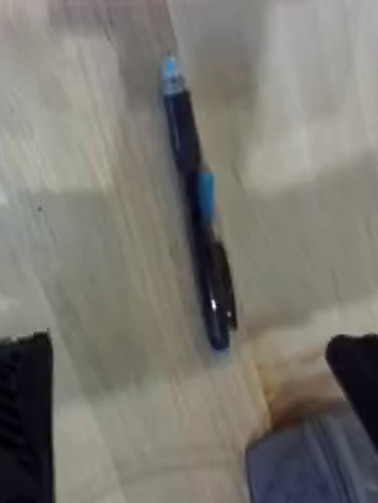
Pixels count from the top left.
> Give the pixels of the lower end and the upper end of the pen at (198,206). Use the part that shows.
(226,349) and (168,54)
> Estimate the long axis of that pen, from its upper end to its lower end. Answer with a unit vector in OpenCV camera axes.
x=0.20, y=0.91, z=0.36
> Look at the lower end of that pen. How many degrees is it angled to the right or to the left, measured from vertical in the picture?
11° right
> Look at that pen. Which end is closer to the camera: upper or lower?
upper
